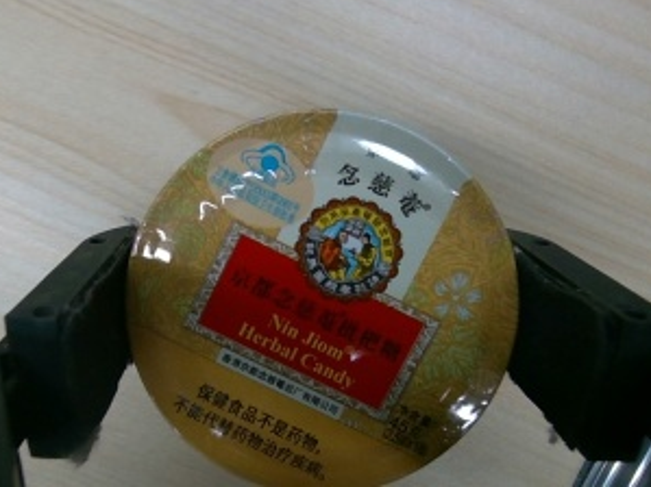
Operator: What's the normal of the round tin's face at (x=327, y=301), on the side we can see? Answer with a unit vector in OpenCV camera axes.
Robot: (0.08, 0.12, -0.99)
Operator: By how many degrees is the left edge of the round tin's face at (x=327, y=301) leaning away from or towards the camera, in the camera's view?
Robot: 5° towards.
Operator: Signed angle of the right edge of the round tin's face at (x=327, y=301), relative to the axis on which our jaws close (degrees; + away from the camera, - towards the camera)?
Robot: -2
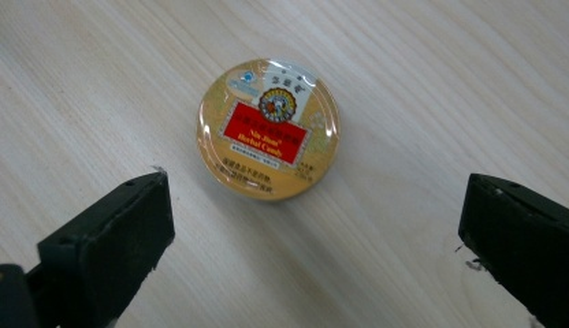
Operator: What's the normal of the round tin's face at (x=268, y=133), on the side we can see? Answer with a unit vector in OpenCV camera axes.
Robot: (-0.01, -0.12, -0.99)
